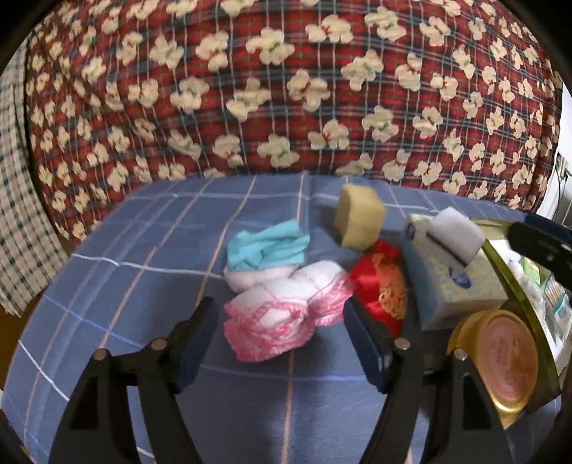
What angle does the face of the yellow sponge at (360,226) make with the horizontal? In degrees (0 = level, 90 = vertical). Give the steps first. Normal (right, down, forward): x=-0.16, y=0.55, z=-0.82
Up: x=0.01, y=-0.80, z=-0.60
Result: 87°
